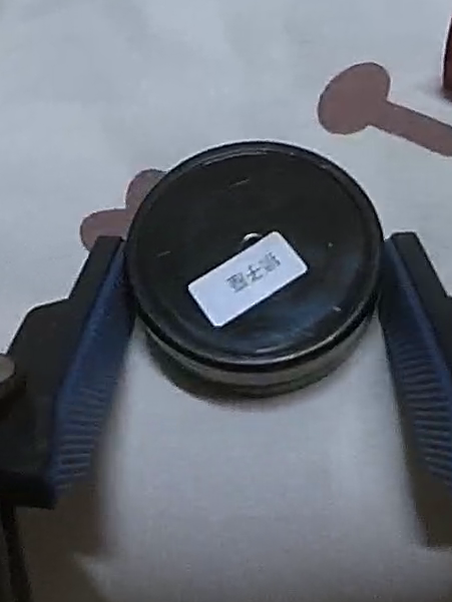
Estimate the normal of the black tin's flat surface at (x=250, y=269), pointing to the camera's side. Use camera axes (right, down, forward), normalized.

(-0.08, -0.30, -0.95)

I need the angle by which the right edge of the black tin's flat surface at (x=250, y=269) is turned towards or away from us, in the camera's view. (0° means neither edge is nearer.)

towards by 3°

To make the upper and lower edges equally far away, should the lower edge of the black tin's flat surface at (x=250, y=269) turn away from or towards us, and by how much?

turn it away from us by 20°

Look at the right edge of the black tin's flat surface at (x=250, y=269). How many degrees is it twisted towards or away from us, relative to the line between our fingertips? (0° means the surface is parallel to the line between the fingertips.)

towards by 3°

